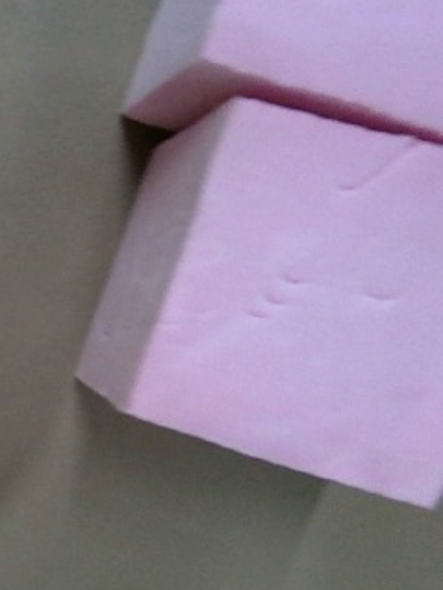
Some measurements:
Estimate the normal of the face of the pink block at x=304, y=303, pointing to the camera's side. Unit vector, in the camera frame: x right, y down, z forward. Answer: x=0.34, y=0.04, z=-0.94
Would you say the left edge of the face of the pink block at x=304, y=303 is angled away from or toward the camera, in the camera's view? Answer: Toward
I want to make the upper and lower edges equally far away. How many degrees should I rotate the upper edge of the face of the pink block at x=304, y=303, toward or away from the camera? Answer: Turn it away from the camera by 4°
